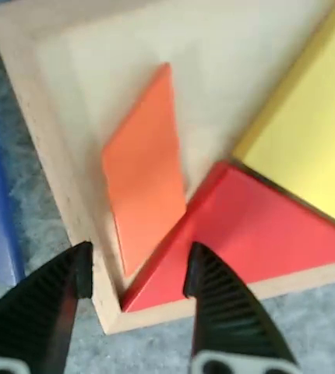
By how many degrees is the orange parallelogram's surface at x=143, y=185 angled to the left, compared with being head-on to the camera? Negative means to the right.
-9
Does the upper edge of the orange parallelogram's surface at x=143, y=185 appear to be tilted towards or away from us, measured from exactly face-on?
towards
